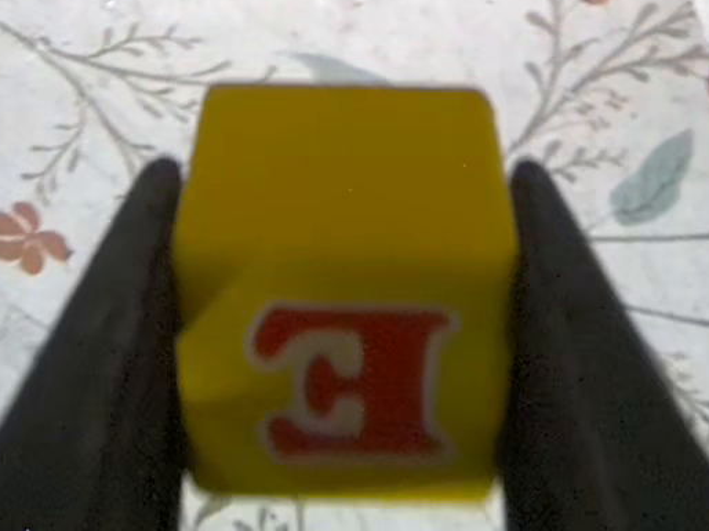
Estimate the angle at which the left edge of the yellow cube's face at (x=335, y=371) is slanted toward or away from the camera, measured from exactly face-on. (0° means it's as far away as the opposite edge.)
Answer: 1° toward.
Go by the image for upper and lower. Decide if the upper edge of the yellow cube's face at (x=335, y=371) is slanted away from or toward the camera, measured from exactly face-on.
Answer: Toward.
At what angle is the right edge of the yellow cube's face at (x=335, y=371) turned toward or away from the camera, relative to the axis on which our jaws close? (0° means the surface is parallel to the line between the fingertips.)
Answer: 0°.
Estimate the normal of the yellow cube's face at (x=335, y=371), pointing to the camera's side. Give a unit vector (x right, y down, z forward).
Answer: (0.02, 0.75, -0.66)
